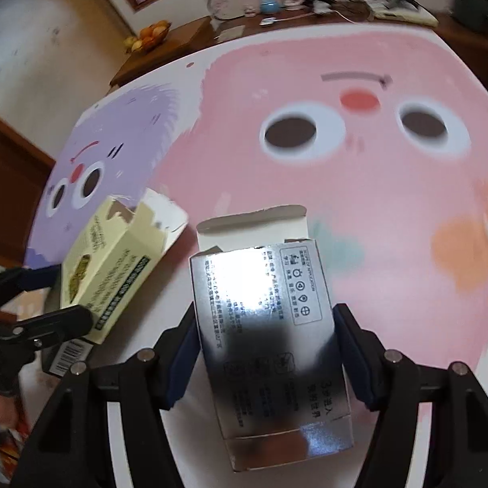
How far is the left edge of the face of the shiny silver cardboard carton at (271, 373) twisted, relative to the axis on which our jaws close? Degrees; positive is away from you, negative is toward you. -2
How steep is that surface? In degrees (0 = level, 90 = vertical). 21 degrees
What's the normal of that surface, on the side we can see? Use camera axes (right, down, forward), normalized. [-0.04, -0.51, -0.86]
